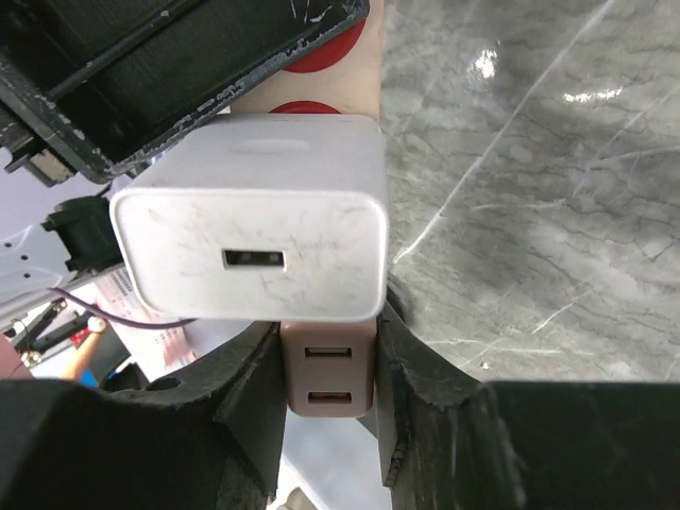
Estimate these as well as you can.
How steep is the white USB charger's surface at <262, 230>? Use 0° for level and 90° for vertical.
43 degrees
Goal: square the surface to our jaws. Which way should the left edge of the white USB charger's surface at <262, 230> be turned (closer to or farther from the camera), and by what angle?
Turn it closer to the camera by 3 degrees
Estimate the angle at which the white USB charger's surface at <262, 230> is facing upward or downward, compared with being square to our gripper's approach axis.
Upward by 21 degrees
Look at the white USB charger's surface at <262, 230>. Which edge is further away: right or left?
The left edge
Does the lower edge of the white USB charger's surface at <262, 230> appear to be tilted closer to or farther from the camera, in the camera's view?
Farther from the camera
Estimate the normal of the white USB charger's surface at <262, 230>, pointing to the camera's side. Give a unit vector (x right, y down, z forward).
[-0.08, 0.49, -0.87]
